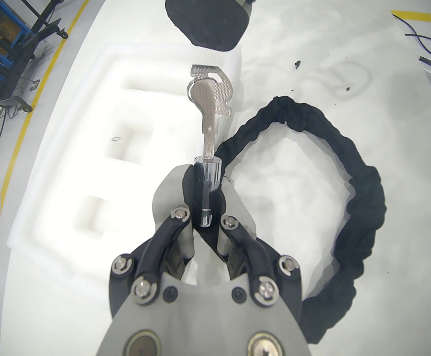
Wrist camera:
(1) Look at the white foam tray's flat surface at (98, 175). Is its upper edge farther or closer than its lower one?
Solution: Farther
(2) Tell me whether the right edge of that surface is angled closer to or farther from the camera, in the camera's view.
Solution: Closer
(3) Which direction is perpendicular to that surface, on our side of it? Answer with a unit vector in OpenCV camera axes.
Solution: [-0.12, -0.29, -0.95]
